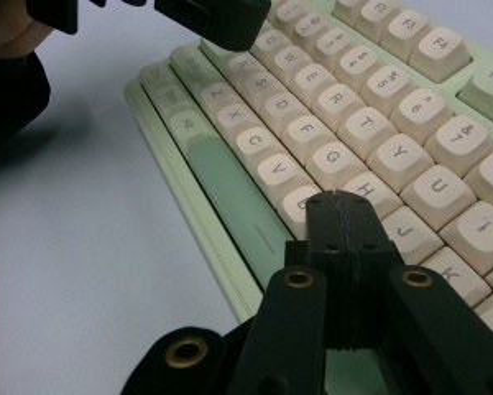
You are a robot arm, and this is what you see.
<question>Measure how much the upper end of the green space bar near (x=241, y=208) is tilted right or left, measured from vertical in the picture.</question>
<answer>32° left.</answer>
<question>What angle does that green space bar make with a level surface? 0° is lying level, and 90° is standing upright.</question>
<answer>0°.</answer>
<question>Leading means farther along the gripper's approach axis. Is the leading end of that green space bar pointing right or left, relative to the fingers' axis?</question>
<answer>Left.</answer>
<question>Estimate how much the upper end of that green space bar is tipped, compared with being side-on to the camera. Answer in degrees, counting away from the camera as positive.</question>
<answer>39</answer>
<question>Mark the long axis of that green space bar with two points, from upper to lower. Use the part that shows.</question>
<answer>(x=199, y=140) and (x=282, y=275)</answer>
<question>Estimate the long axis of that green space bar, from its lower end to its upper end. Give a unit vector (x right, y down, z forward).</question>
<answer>x=-0.42, y=-0.66, z=0.62</answer>
